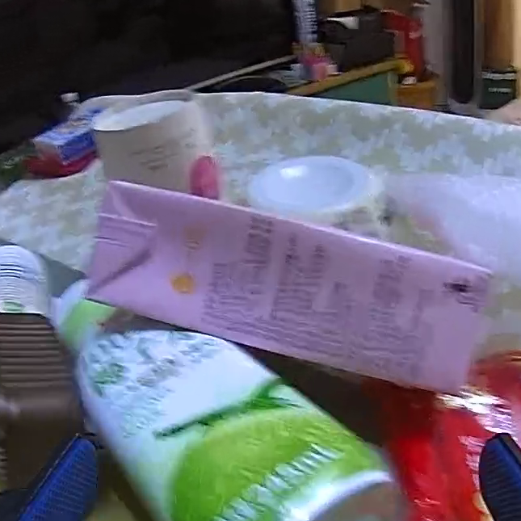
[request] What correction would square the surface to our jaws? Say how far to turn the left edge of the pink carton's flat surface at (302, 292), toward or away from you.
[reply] Turn it toward me by 7°.
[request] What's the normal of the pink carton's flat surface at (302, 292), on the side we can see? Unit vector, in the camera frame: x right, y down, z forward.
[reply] (-0.16, -0.08, -0.98)
